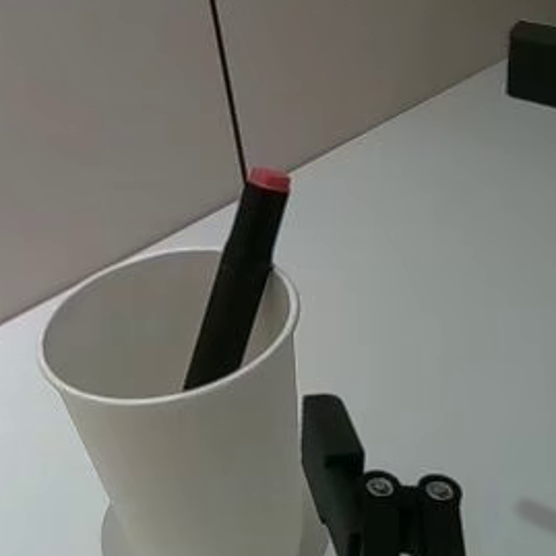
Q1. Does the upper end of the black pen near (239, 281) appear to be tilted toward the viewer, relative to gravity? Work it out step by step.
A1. Ends: upper (273, 169); lower (205, 396)
Axis, lower to upper (right, down, forward): x=0.29, y=-0.92, z=-0.25
Up: x=-0.11, y=-0.84, z=-0.54
Result: no

